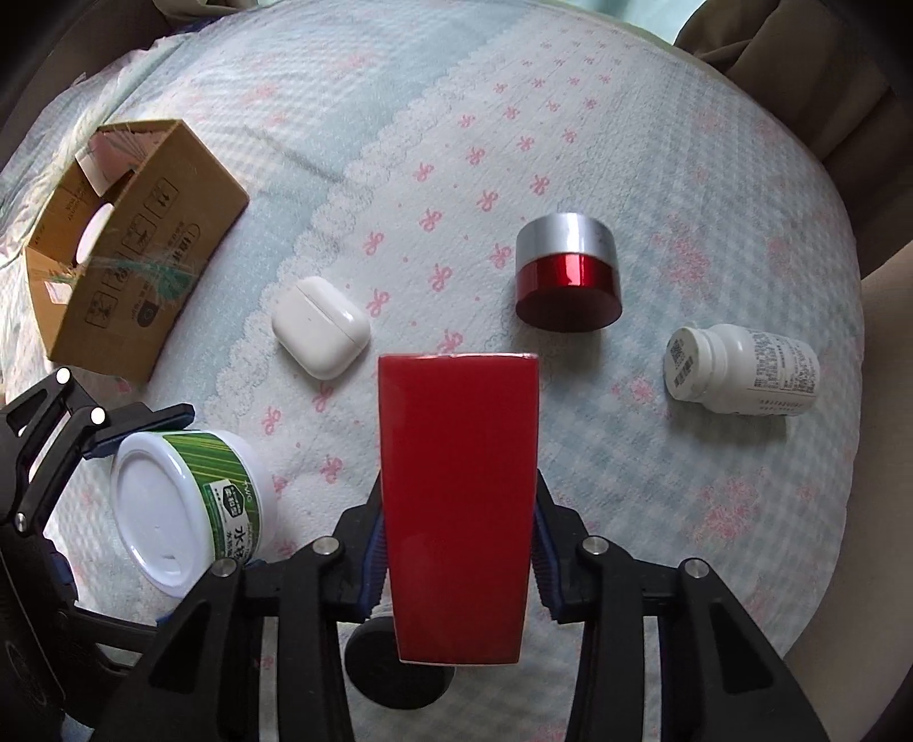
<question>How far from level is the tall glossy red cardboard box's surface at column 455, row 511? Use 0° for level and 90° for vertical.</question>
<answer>7°</answer>
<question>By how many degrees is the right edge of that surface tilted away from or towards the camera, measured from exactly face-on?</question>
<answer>5° towards</answer>
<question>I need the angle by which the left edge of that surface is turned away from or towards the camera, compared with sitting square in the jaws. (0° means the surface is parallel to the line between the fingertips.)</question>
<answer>5° away</answer>
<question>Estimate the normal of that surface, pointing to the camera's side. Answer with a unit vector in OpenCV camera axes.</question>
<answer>(-0.08, -0.08, -0.99)</answer>
